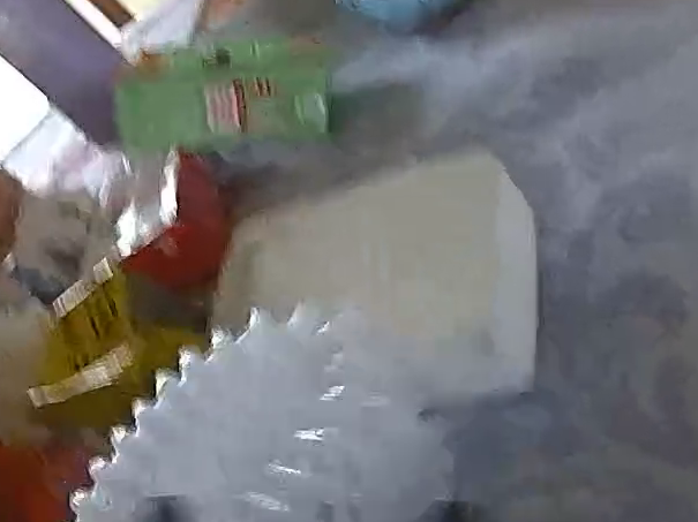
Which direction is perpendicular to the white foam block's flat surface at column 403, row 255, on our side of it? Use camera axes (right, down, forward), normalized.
(-0.61, -0.57, -0.55)

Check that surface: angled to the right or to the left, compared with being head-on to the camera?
To the left

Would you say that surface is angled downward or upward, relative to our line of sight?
Upward

